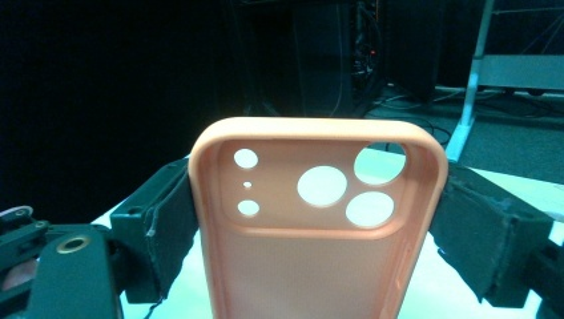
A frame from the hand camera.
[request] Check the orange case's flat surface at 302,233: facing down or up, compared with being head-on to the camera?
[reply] down
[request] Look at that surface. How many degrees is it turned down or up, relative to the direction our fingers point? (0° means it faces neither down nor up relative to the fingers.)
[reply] down by 3 degrees
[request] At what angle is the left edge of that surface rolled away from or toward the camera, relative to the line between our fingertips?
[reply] away by 2 degrees
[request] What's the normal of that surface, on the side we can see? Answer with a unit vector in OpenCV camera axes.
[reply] [-0.03, 0.36, -0.93]
